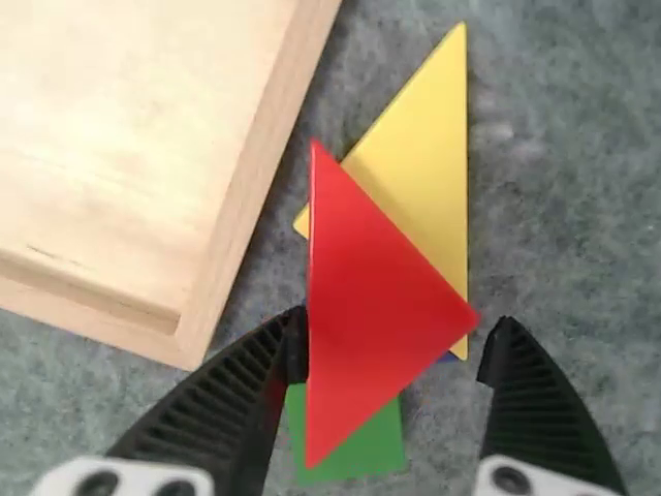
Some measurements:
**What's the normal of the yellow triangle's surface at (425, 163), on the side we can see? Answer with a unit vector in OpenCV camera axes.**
x=0.03, y=0.26, z=-0.97

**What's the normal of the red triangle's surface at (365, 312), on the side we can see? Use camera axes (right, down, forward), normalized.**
x=0.06, y=0.25, z=-0.97

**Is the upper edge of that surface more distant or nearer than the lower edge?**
nearer

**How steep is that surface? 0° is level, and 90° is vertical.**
1 degree

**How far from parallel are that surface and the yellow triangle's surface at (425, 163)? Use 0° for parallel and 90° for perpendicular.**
2 degrees

